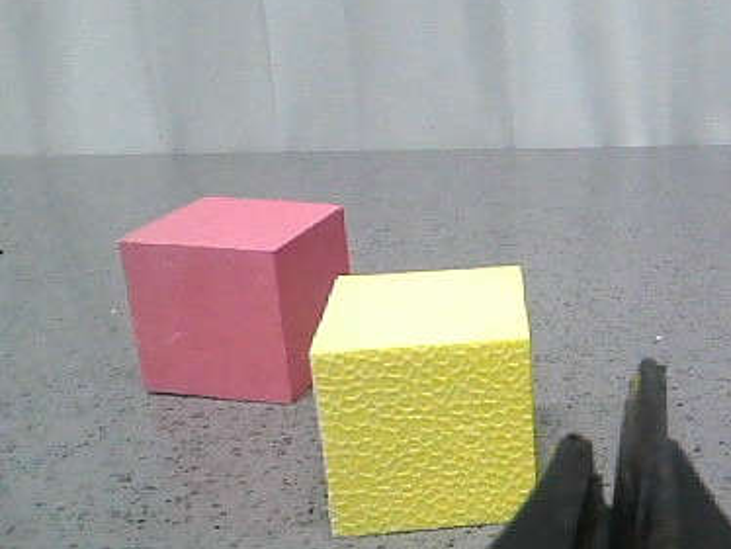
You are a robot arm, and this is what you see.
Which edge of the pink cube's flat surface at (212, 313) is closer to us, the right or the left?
Right
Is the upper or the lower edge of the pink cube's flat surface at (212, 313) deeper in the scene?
Lower
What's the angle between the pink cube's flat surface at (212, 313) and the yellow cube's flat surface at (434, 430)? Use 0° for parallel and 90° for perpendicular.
15°
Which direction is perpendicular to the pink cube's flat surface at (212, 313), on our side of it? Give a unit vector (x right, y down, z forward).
(-0.38, 0.34, -0.86)
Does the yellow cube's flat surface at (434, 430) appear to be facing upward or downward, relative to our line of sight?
Down
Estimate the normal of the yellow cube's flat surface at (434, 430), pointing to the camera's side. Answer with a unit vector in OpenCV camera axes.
(-0.13, 0.34, -0.93)
